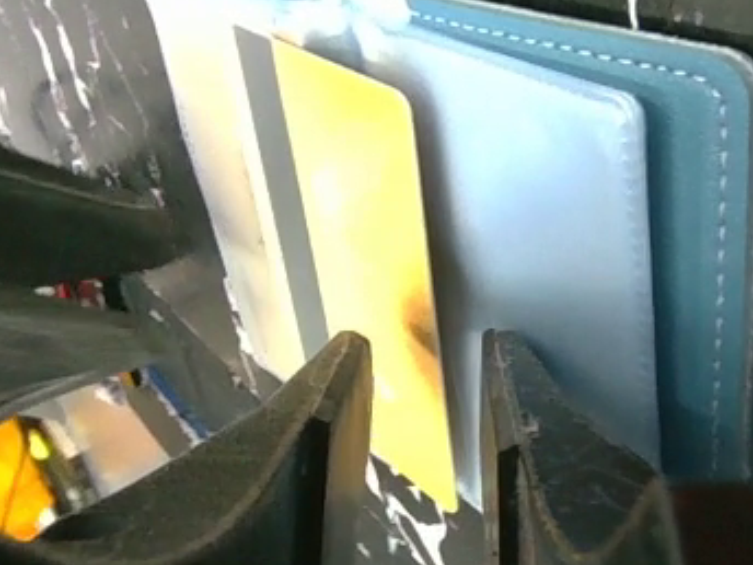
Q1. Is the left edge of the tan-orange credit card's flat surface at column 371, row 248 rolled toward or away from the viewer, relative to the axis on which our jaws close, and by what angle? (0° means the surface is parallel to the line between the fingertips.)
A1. 50 deg away.

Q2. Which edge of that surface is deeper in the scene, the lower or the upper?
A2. Lower.

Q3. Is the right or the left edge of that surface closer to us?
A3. Right.

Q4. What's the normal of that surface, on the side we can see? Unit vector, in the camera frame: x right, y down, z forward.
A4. [-0.81, 0.41, -0.42]

